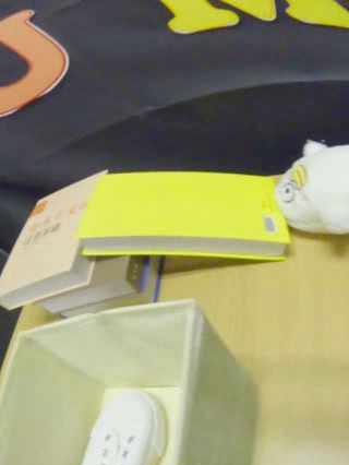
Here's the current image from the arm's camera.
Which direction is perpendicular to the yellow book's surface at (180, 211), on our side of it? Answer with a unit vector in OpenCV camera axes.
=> (-0.03, -0.74, -0.67)
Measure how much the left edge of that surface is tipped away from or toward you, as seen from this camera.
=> 2 degrees away
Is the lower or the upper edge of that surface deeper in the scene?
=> upper
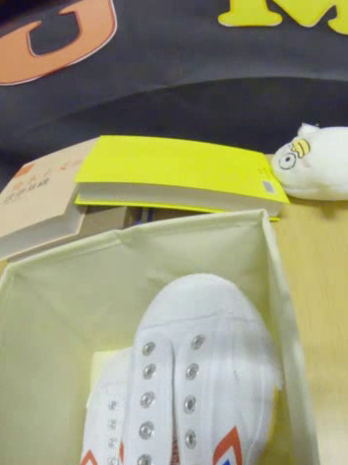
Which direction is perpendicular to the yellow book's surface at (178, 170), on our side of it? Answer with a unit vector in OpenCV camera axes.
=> (0.17, -0.73, -0.67)
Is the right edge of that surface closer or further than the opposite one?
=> further
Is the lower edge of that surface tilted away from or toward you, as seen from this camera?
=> toward
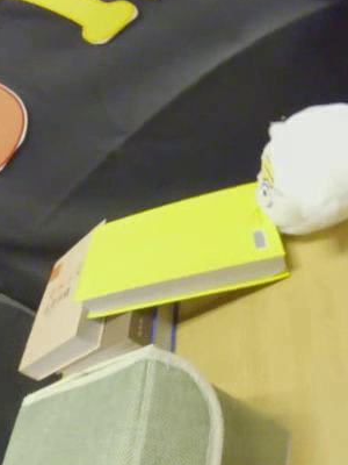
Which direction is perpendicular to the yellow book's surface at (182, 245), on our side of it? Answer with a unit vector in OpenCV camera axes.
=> (-0.34, -0.75, -0.57)
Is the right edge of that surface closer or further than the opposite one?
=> closer
